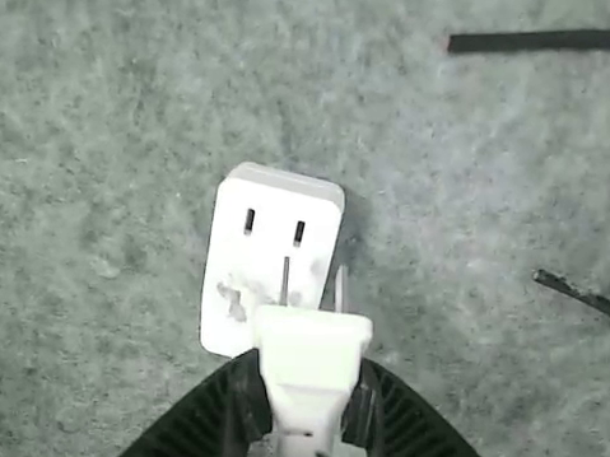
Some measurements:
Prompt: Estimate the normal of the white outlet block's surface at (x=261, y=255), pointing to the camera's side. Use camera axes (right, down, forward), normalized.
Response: x=-0.06, y=0.32, z=-0.95

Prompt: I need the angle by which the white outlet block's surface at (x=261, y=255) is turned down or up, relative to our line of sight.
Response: Down by 21°.

